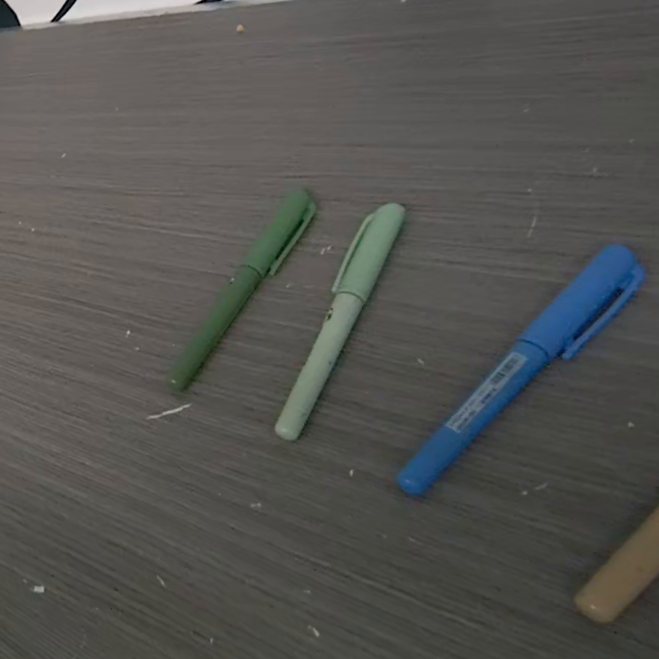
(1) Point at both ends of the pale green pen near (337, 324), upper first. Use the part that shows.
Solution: (392, 202) and (285, 439)
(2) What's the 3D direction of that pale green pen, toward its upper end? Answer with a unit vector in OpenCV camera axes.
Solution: [0.34, -0.82, 0.47]
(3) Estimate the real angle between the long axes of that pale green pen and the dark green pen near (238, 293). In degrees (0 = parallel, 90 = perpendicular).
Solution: 8 degrees
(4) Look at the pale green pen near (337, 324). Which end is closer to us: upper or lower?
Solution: lower
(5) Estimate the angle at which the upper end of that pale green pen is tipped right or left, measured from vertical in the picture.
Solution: right by 24 degrees
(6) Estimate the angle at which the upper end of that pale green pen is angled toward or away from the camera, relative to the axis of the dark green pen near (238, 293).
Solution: away by 3 degrees
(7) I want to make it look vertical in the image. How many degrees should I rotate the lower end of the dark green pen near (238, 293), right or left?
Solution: turn it right by 35 degrees
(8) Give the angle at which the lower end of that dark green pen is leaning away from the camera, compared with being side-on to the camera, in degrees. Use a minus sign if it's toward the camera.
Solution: -25
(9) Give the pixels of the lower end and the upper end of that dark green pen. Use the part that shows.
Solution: (173, 387) and (310, 192)
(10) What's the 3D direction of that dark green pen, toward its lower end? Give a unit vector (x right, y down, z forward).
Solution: [-0.46, 0.78, -0.42]
